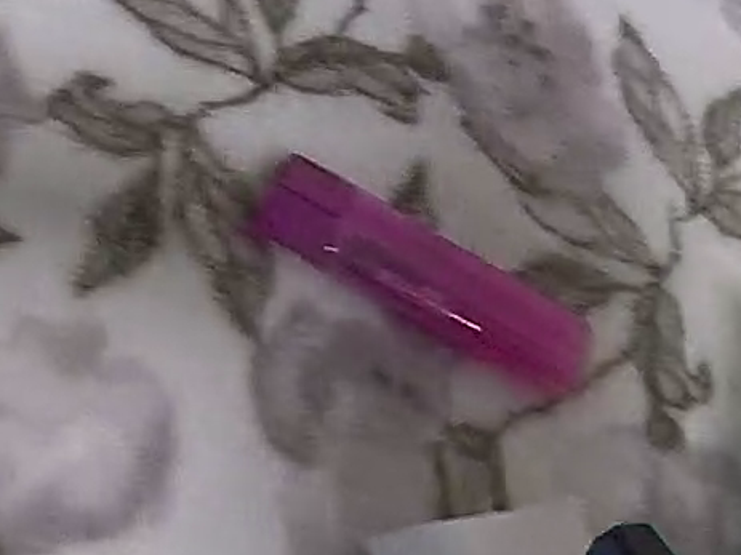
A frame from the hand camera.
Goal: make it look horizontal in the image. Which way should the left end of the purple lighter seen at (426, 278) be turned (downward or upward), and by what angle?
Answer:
Turn it downward by 31 degrees.
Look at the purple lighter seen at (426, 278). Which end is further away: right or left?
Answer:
The right end.
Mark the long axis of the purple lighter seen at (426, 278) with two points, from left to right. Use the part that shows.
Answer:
(268, 184) and (582, 373)
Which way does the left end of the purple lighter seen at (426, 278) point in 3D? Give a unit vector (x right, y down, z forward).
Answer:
x=-0.83, y=-0.48, z=-0.29
